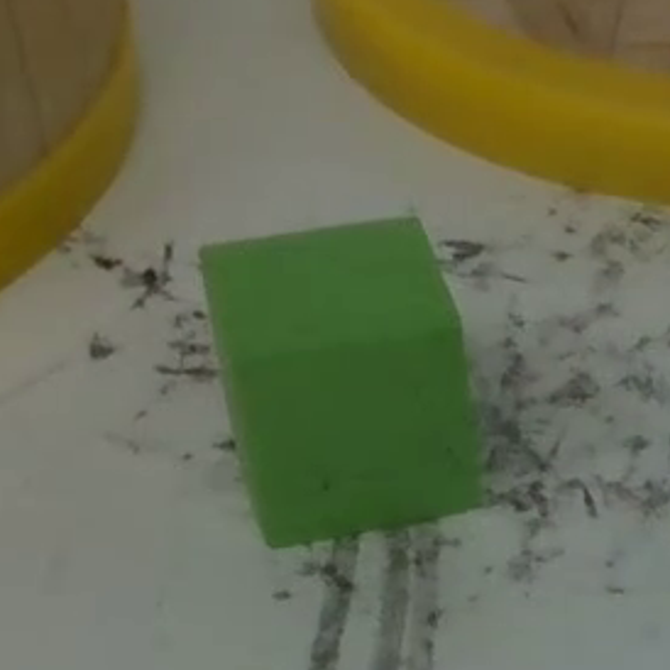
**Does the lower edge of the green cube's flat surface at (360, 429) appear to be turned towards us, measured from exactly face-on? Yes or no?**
No

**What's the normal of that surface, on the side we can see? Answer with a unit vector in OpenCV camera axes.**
[0.15, 0.51, -0.85]

